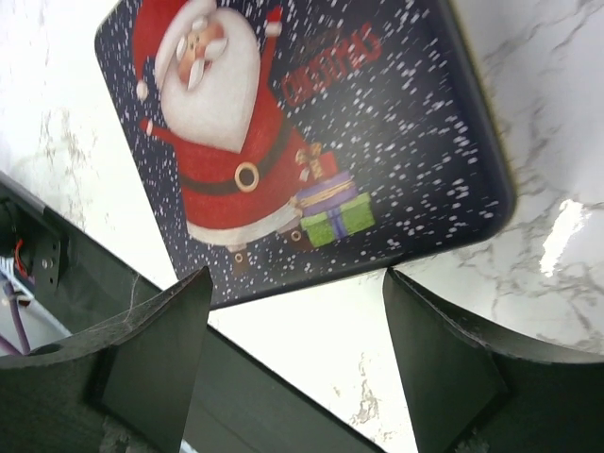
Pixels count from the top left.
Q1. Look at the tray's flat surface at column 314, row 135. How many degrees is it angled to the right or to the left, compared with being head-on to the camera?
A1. left by 29 deg

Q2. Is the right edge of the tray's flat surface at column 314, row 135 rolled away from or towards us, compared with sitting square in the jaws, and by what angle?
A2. towards by 32 deg

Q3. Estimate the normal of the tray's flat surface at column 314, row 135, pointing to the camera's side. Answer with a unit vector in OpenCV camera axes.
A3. (-0.52, 0.18, -0.84)

